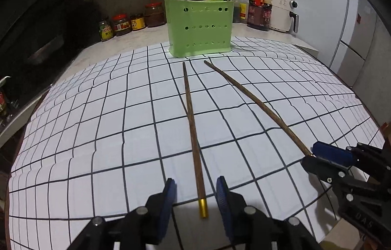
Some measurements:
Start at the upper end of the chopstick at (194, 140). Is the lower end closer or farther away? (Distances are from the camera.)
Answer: closer
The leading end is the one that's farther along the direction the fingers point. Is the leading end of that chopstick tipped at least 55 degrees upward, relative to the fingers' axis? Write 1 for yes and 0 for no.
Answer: 0
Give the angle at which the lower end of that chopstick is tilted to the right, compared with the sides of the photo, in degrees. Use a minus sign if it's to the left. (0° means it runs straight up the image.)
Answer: 8
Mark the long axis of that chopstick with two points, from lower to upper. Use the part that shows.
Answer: (204, 218) and (183, 62)
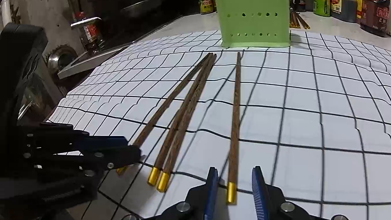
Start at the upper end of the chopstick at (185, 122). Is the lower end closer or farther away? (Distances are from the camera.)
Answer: closer
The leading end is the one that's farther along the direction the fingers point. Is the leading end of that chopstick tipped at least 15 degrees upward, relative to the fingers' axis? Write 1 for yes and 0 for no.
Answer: 1
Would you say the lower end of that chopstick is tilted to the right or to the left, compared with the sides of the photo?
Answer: to the left
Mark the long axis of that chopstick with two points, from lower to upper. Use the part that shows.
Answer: (160, 192) and (215, 54)
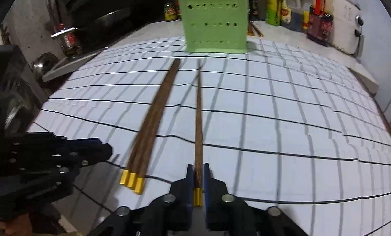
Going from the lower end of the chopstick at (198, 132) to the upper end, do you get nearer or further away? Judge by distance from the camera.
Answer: further away
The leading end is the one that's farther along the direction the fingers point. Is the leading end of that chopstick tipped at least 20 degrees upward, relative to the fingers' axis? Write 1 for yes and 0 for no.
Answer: 1
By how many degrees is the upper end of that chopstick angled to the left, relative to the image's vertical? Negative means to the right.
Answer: -1
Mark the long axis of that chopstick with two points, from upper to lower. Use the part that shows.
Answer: (199, 58) and (198, 206)
